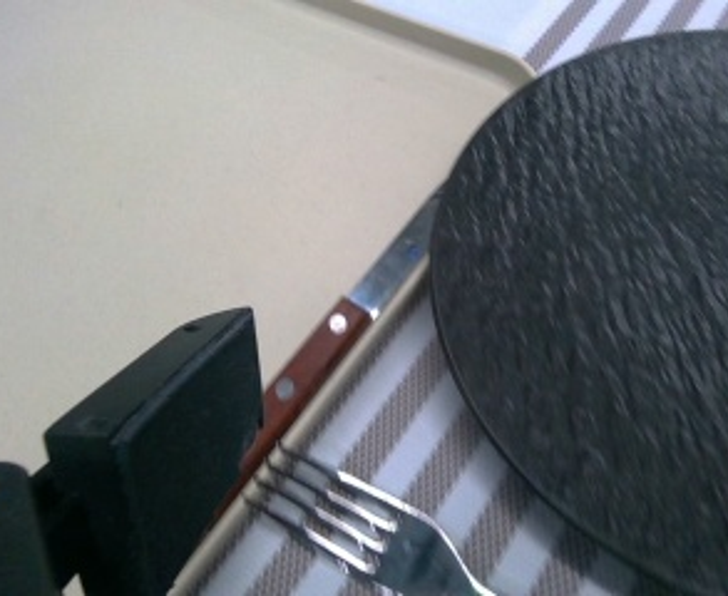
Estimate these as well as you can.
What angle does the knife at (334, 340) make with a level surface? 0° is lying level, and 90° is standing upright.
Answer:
3°
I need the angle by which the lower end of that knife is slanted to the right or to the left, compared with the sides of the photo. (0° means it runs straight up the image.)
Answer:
37° left
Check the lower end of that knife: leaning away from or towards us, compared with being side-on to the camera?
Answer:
Towards
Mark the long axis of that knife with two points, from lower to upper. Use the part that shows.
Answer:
(210, 506) and (445, 195)
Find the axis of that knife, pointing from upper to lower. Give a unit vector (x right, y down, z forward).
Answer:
[-0.57, 0.76, -0.31]
